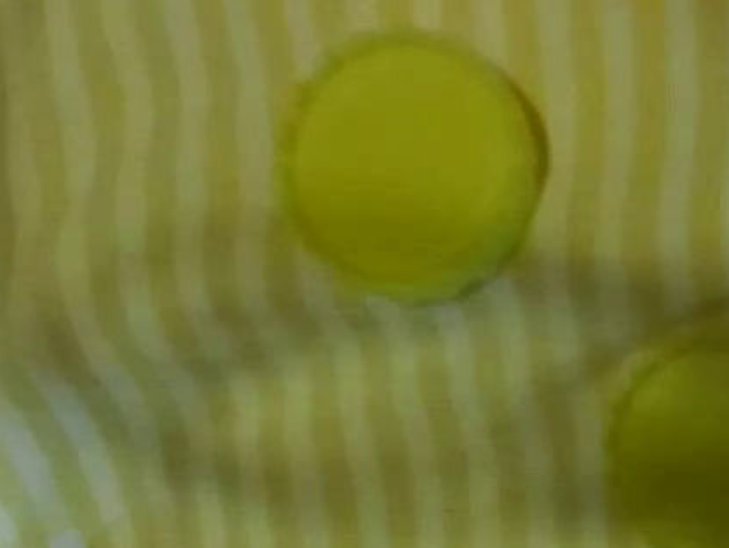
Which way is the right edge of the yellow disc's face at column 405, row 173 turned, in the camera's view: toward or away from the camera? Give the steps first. Normal (right, down, forward): (-0.47, -0.18, -0.87)
Result: Toward
